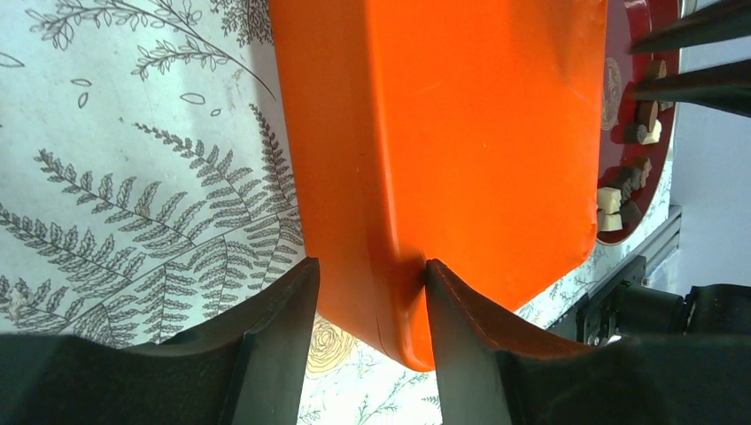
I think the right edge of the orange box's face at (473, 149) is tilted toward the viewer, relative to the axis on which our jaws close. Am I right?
no
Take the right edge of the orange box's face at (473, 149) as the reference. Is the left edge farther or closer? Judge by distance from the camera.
closer
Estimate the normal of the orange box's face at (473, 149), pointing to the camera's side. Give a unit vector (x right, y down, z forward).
(0.62, 0.10, -0.77)
